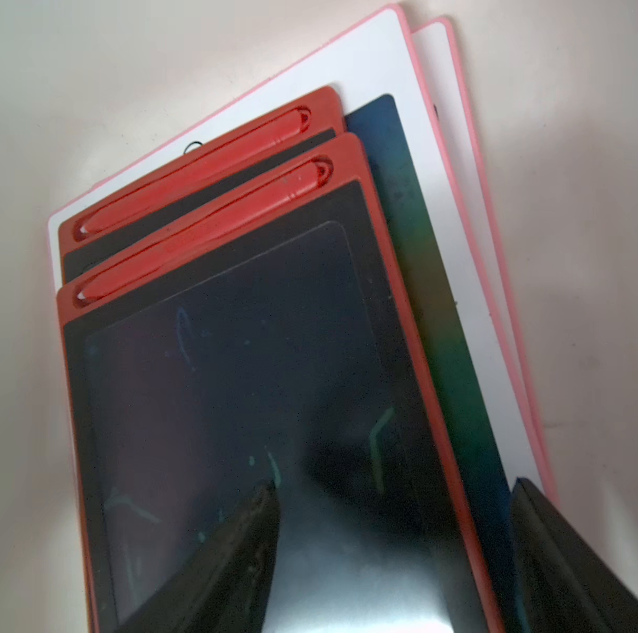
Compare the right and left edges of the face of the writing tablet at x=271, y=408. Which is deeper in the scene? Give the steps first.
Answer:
Normal (right, down, forward): (-0.47, -0.05, -0.88)
Result: left
